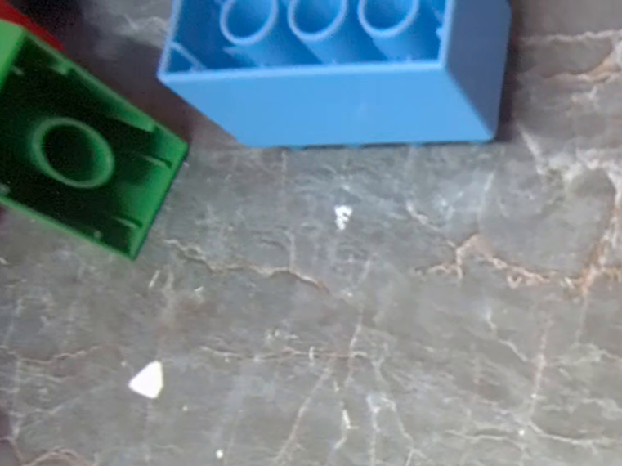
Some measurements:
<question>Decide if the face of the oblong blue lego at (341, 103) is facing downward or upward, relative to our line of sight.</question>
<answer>Down.</answer>
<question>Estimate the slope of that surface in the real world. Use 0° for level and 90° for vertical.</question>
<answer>89°.</answer>
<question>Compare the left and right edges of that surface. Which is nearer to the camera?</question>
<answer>Right.</answer>
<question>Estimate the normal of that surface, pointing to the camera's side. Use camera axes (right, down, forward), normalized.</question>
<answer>(-0.25, 0.89, -0.39)</answer>
